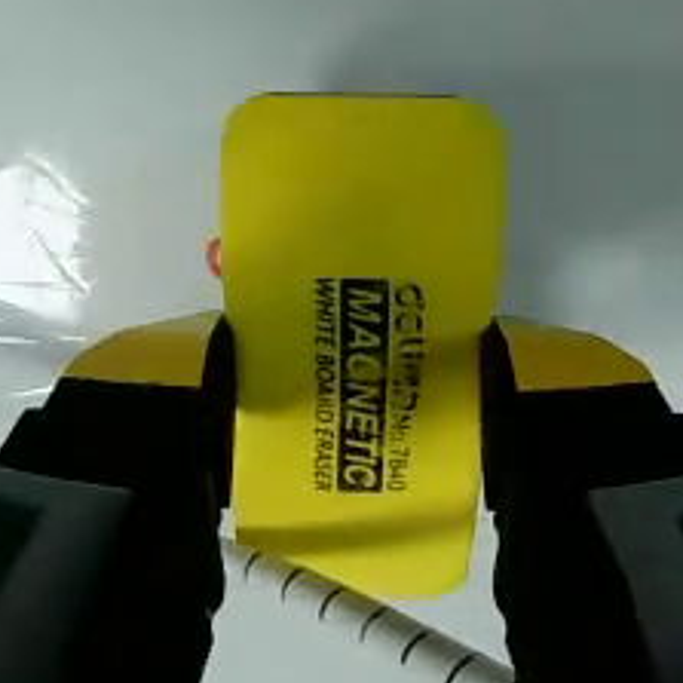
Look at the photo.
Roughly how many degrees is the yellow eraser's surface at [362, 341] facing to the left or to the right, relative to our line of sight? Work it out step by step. Normal (right, down, forward): [-0.06, 0.33, -0.94]
Result: 2 degrees to the left
